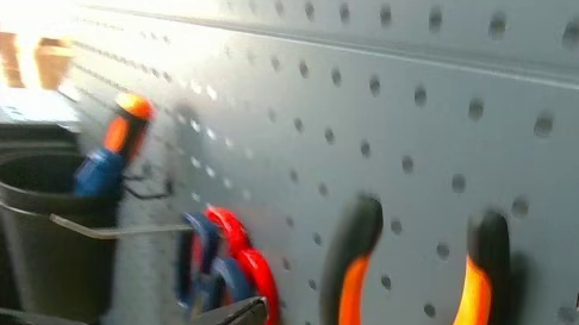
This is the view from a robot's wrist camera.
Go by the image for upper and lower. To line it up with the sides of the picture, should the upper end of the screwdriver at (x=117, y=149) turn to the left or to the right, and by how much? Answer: Turn it 29° to the left
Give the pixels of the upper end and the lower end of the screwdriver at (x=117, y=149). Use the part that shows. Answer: (x=145, y=98) and (x=89, y=200)
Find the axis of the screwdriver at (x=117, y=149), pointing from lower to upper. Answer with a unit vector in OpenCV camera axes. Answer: (0.54, -0.84, -0.06)
